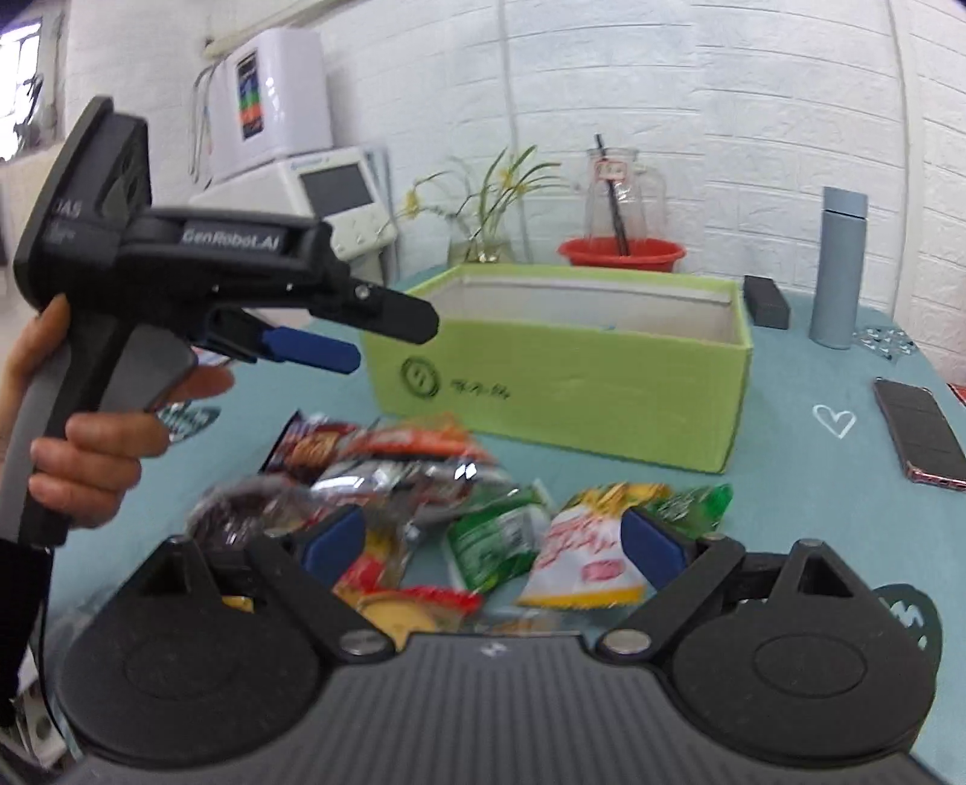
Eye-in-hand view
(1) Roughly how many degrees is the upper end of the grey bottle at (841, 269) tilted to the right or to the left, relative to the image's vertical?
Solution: 5 degrees to the right
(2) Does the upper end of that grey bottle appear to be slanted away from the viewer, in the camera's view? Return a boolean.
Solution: false
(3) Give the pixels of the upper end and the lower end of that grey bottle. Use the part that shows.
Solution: (845, 189) and (830, 347)
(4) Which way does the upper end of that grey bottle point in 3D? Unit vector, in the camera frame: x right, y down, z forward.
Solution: (-0.10, -0.89, -0.44)
